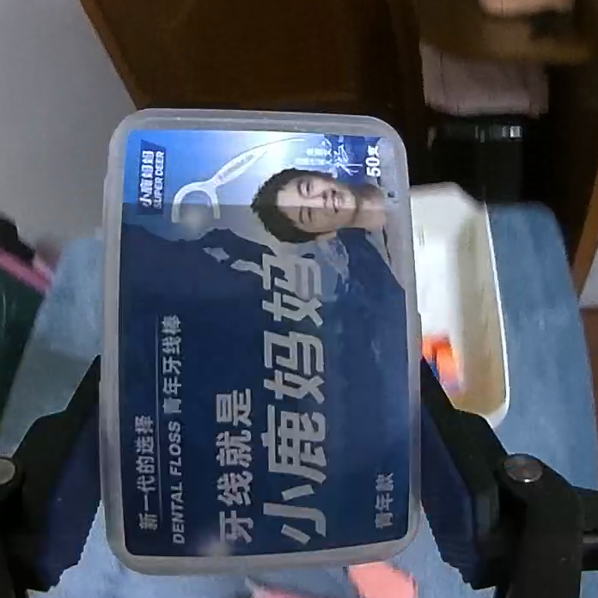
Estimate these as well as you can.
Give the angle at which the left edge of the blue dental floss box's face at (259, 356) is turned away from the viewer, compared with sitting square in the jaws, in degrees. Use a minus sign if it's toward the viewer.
-5
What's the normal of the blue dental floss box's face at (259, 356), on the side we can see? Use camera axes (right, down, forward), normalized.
[0.16, -0.06, -0.99]
